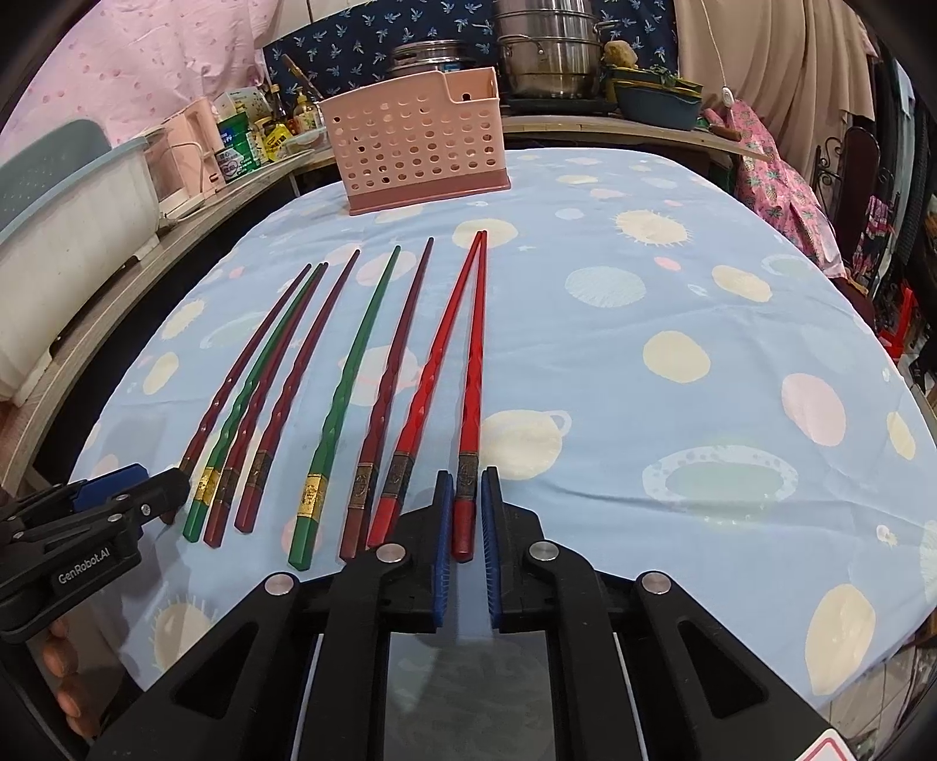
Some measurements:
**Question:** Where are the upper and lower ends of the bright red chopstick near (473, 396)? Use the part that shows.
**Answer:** (485, 231) and (460, 562)

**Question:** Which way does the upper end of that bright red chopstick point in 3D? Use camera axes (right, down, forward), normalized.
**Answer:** [0.06, -0.73, 0.68]

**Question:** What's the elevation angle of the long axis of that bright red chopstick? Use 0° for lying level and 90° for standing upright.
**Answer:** 0°

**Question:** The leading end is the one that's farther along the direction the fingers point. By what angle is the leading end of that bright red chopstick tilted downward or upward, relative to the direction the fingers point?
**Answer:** up by 34°

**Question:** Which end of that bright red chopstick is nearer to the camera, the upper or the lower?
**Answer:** lower

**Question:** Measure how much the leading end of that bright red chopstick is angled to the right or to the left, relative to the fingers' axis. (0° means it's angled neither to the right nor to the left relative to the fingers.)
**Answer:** right by 4°

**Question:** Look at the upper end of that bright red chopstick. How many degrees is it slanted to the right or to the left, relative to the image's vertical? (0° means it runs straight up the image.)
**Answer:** right by 4°

